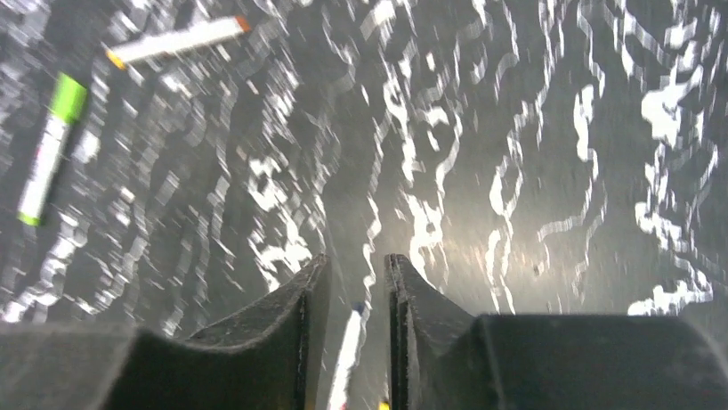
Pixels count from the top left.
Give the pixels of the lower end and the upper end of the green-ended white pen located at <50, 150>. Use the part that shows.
<23, 224> and <76, 78>
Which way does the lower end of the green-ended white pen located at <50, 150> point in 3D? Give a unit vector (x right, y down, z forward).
x=-0.30, y=0.95, z=-0.08
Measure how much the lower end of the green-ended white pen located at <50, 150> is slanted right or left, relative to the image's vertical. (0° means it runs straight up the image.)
20 degrees left.
